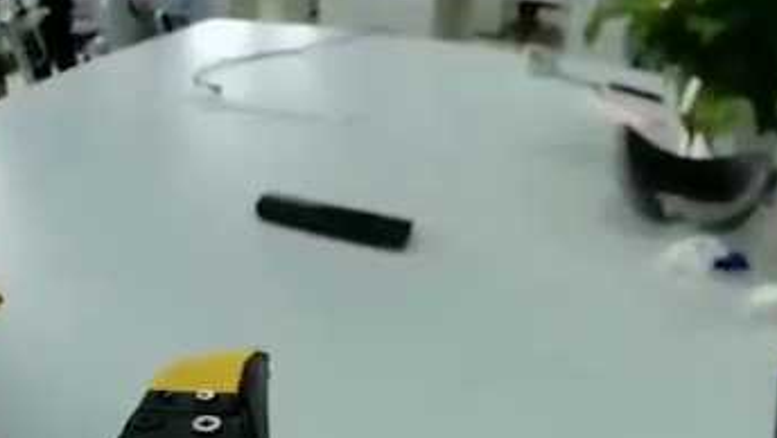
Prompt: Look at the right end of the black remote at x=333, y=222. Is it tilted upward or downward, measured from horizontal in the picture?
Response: Down

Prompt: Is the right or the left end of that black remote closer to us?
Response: Right

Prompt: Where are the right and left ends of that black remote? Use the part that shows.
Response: x=410, y=237 and x=257, y=203

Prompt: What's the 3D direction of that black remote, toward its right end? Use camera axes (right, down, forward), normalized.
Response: [0.95, 0.18, -0.26]

